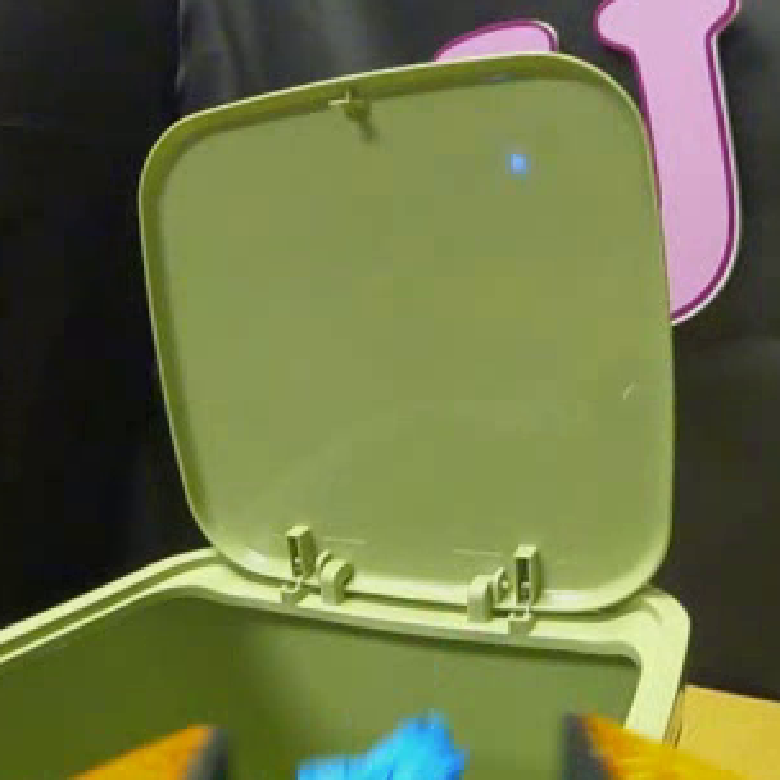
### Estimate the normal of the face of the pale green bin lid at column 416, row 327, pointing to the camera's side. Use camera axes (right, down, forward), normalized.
x=-0.38, y=0.27, z=-0.89

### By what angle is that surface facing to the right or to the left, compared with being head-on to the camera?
21° left.

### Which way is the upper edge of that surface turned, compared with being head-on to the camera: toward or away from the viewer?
Toward.

